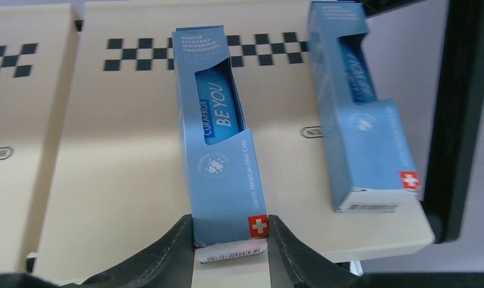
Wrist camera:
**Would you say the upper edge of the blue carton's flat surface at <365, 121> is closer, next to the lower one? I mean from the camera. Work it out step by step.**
Normal (right, down, forward): (-0.02, -0.57, -0.82)
Result: Nope.

